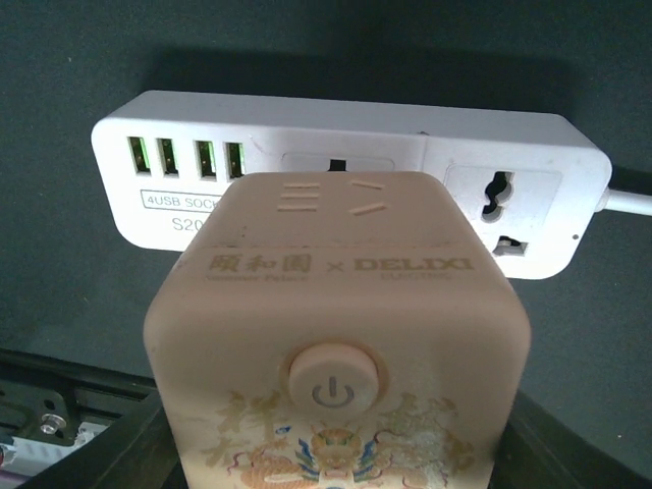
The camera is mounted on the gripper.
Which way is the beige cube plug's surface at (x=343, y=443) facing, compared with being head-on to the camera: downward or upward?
downward

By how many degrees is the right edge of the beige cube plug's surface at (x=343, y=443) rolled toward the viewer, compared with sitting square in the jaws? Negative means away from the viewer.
0

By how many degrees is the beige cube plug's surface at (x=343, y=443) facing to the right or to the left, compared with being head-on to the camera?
2° to the right

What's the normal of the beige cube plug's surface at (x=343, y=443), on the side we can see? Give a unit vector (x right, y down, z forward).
x=-0.01, y=0.43, z=-0.90

